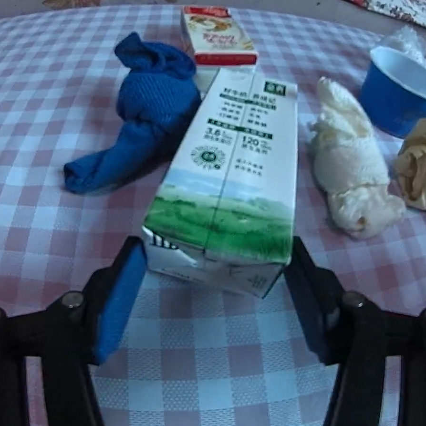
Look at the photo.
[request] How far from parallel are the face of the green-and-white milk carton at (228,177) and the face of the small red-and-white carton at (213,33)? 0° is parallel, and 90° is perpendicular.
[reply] 4°
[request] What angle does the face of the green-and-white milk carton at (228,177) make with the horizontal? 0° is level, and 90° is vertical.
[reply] 2°
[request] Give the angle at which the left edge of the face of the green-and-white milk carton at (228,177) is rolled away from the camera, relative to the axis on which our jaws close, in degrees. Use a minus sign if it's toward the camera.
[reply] -3
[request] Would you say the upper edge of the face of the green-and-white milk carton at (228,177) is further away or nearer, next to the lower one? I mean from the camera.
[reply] Further away
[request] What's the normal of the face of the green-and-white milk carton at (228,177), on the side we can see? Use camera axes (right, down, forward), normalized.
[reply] [0.07, -0.53, -0.84]
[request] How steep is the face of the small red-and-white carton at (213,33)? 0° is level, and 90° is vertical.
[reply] 3°
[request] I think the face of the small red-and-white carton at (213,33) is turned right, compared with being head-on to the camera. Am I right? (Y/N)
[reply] Y
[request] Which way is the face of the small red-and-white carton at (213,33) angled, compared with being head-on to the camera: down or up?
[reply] Up
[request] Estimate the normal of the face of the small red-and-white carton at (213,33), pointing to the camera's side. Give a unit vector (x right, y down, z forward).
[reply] [0.15, -0.53, -0.84]
